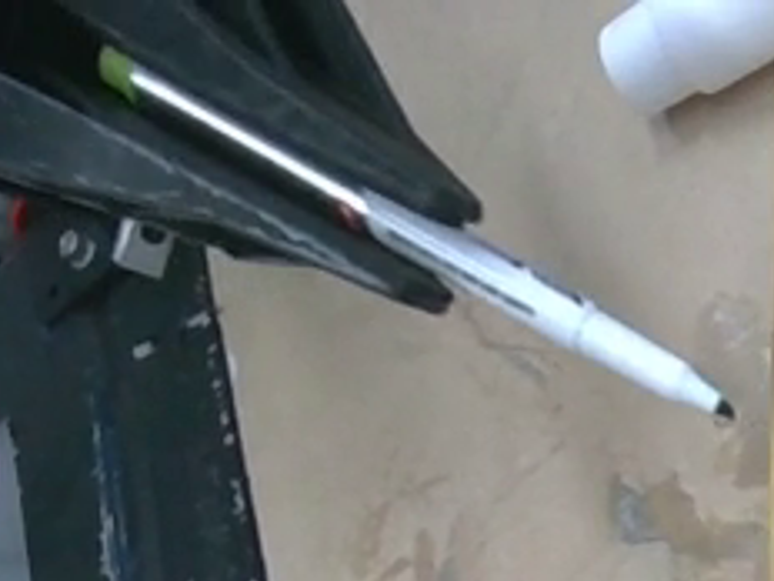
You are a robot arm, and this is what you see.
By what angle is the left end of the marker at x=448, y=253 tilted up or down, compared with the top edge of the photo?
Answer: 29 deg up.
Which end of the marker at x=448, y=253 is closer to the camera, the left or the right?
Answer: Right.
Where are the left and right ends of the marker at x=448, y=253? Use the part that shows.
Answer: x=99, y=58 and x=735, y=413
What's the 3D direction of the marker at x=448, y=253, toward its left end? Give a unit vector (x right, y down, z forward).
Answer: [-0.87, -0.43, 0.26]
